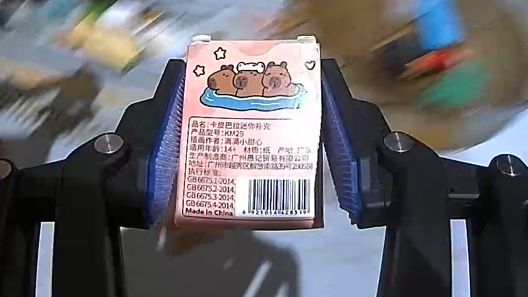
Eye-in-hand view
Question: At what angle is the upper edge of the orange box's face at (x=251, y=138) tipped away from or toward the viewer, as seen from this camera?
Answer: 8 degrees away

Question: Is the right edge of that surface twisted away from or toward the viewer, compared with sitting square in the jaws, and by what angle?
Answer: 2 degrees toward

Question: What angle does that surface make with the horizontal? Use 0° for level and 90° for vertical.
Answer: 24 degrees

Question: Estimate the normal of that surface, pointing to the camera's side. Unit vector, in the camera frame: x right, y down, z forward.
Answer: x=0.01, y=-0.11, z=-0.99

